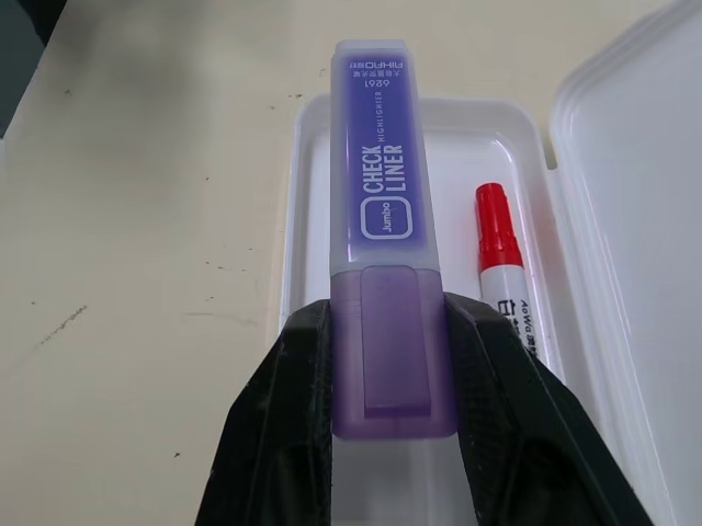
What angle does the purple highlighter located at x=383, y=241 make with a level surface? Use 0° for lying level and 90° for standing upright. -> 2°
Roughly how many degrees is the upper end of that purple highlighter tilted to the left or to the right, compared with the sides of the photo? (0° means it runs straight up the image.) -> To the left by 3°
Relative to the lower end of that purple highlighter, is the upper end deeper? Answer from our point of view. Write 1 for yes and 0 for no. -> 1
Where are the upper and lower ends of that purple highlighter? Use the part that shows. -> x=371, y=38 and x=394, y=438
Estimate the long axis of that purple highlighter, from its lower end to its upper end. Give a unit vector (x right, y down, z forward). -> x=-0.02, y=-0.90, z=0.44
